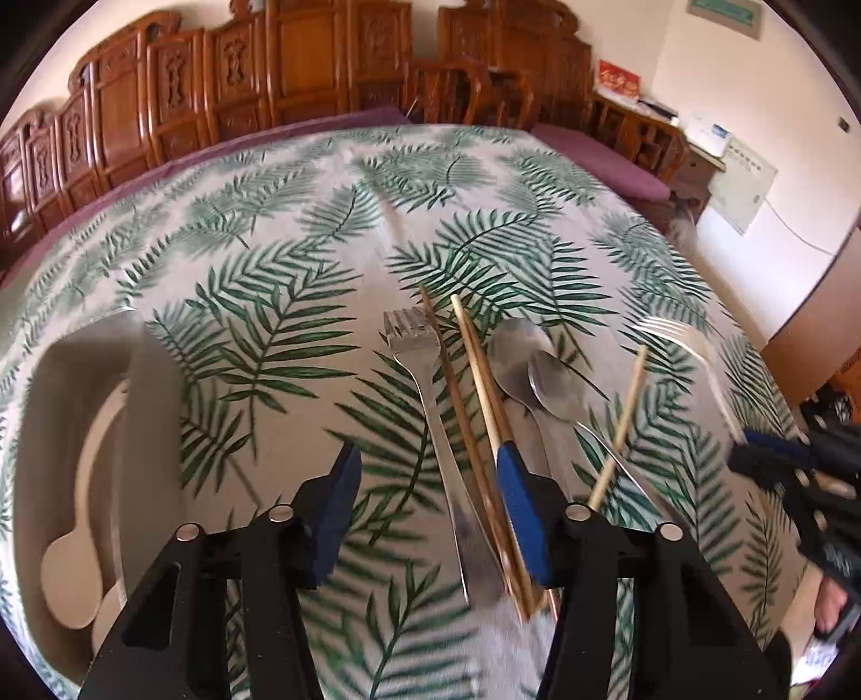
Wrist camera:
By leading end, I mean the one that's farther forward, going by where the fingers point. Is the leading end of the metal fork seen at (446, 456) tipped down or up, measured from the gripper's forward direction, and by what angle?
Up by 42 degrees
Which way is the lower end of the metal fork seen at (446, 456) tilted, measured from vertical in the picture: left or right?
Right
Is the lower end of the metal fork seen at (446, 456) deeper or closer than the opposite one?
Closer
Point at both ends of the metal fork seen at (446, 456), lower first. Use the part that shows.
(489, 604) and (403, 307)
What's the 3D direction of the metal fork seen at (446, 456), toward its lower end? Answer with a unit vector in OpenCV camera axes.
x=0.25, y=0.80, z=-0.55
